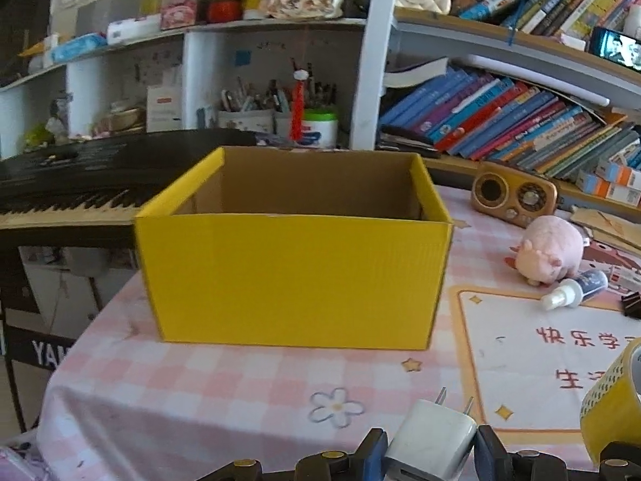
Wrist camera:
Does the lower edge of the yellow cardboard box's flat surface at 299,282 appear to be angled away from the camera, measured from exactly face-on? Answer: Yep.
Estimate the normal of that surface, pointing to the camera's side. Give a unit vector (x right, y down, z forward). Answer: [-0.08, 0.44, -0.90]
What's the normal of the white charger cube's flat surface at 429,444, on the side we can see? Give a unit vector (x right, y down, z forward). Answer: [-0.20, -0.86, -0.47]
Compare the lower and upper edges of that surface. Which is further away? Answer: Upper.
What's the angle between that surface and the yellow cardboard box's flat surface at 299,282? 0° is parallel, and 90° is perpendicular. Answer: 86 deg.
